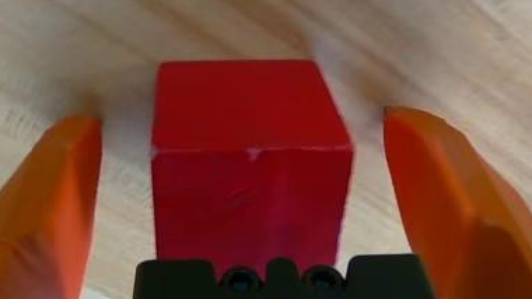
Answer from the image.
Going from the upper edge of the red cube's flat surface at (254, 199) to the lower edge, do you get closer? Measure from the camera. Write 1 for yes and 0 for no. 0
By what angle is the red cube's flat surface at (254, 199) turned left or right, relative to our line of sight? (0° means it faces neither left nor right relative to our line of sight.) 8° right
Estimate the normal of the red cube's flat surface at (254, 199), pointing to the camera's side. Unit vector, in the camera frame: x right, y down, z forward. [0.13, 0.54, -0.83]
